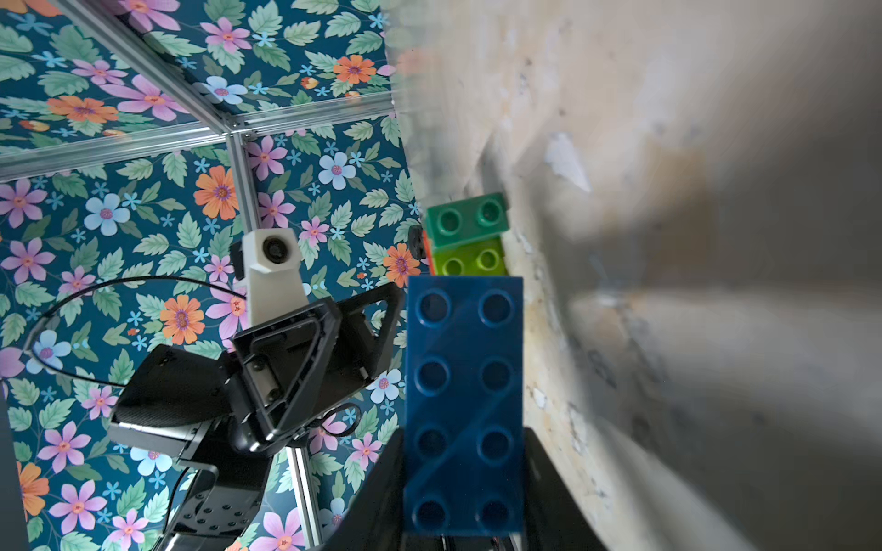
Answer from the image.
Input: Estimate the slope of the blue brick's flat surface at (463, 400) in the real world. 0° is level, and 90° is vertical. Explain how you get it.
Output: Normal (right, down, forward): [-0.05, -0.10, -0.99]
Up: [-0.96, 0.24, -0.11]
Result: 82 deg
